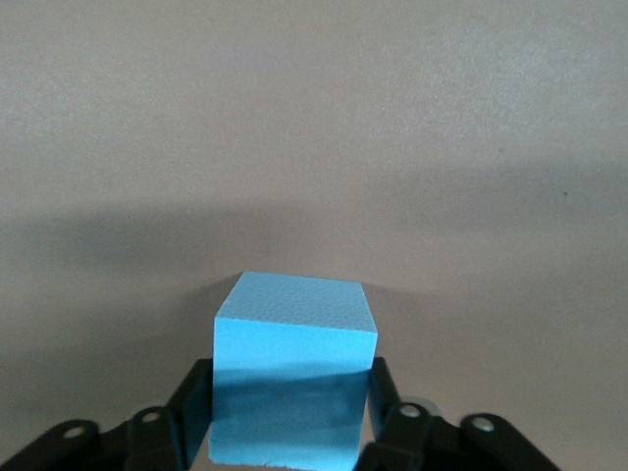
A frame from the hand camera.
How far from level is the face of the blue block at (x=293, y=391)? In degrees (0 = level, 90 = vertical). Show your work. Normal (right, down, forward): x=0.02, y=0.17, z=-0.99
Up: x=-0.01, y=0.19, z=-0.98
Result: 2 degrees.
